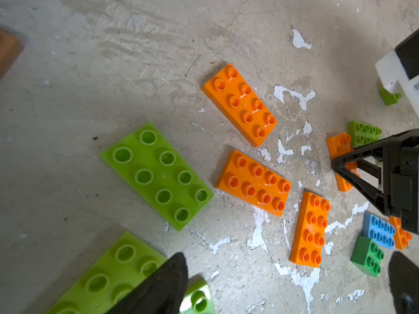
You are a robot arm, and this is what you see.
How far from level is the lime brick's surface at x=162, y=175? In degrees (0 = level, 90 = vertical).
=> 1 degree
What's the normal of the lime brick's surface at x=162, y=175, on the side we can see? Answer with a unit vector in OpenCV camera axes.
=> [0.31, -0.10, -0.95]
